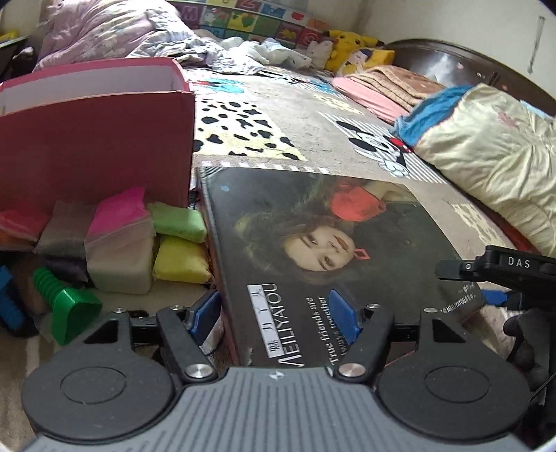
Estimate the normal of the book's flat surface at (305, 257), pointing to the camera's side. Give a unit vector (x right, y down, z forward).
x=0.28, y=-0.71, z=-0.65
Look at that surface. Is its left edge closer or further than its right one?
Closer.
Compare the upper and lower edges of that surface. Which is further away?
The upper edge.
